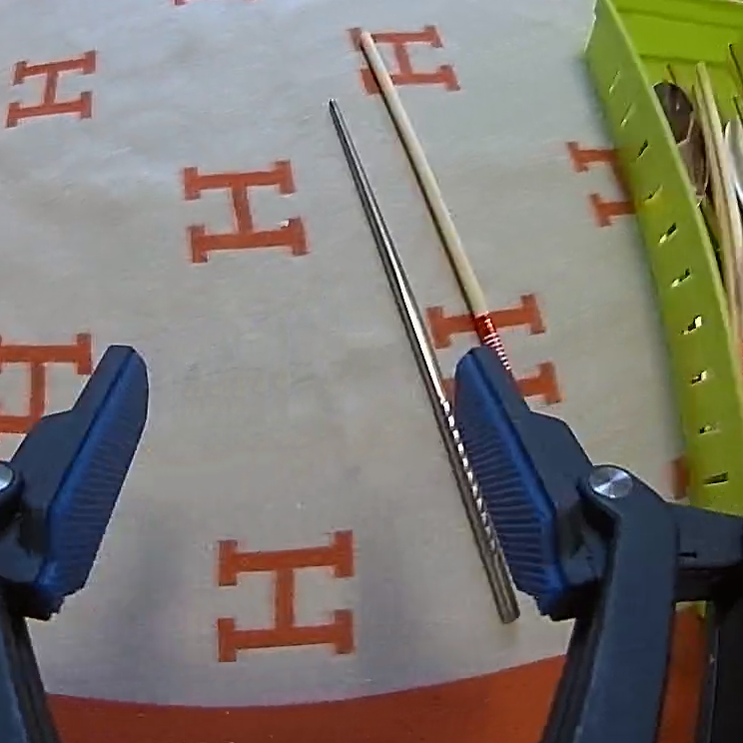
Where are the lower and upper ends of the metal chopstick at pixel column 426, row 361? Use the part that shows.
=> column 510, row 622 and column 330, row 100
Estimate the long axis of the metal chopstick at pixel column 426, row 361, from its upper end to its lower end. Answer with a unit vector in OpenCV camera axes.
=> [0.30, 0.93, -0.19]
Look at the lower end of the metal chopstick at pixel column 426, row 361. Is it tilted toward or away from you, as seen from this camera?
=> Toward
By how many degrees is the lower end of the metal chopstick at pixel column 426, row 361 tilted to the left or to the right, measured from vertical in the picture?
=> 19 deg right
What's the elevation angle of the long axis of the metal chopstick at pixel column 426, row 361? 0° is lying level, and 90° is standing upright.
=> 1 deg
